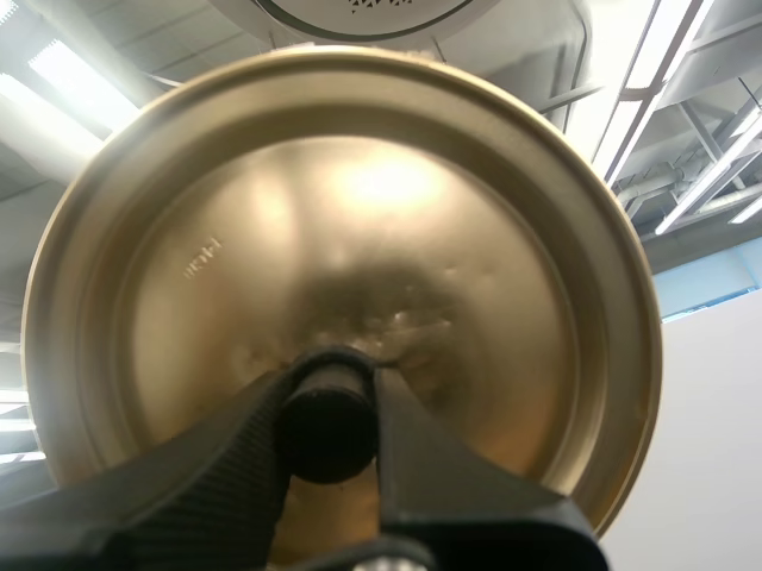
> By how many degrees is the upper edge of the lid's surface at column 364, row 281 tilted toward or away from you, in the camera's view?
toward by 7°
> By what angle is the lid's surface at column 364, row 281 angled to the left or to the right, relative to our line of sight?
left by 4°
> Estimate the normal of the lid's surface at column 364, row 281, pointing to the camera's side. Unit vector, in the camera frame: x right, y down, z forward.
x=-0.04, y=0.14, z=-0.99
